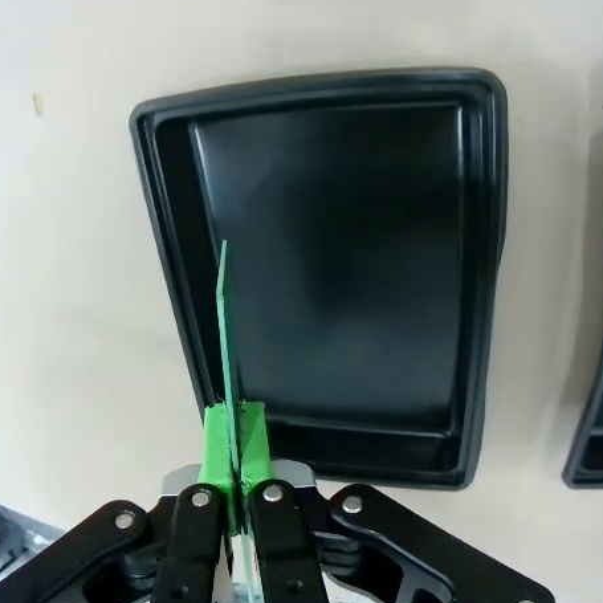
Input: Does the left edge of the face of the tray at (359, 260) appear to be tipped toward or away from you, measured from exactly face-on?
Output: Away from me.
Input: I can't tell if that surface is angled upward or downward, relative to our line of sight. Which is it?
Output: Downward.
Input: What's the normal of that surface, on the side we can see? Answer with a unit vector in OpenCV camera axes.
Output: (-0.25, 0.47, -0.85)
